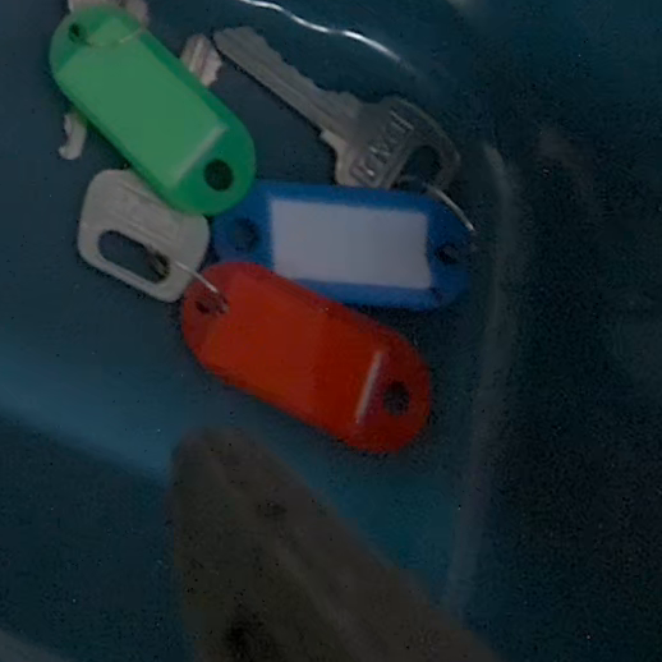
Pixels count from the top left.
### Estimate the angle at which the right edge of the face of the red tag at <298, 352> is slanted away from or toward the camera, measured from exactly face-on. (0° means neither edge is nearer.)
away by 20 deg

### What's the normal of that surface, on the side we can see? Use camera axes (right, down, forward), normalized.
x=0.37, y=0.12, z=-0.92

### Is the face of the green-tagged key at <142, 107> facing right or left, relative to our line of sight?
right

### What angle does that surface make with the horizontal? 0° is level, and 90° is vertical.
5 deg

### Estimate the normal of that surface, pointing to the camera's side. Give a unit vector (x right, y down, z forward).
x=0.39, y=0.09, z=-0.91

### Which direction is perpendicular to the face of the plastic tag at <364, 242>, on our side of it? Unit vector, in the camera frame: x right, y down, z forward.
x=0.41, y=0.03, z=-0.91

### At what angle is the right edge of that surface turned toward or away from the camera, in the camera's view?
away by 26 deg

